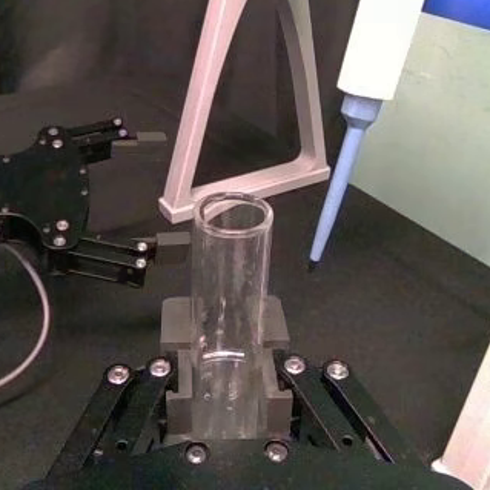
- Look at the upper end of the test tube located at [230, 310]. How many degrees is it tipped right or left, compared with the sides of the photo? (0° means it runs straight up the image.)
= 2 degrees right
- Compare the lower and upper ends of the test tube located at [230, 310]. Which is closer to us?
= the upper end
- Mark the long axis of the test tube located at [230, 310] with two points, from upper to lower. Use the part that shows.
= [235, 192] and [225, 440]
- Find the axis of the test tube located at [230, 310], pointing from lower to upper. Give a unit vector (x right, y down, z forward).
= (0.05, -0.92, -0.39)
